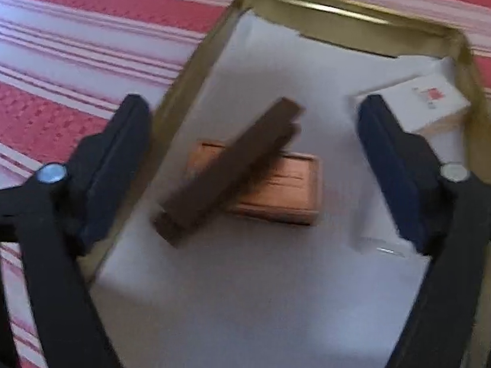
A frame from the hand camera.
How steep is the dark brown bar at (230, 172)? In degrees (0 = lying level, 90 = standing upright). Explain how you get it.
Ends: left (158, 233); right (300, 107)
Axis, right to left (right, down, forward): x=-0.67, y=0.66, z=-0.33
Up: x=0.06, y=-0.51, z=-0.86
Result: 6°.

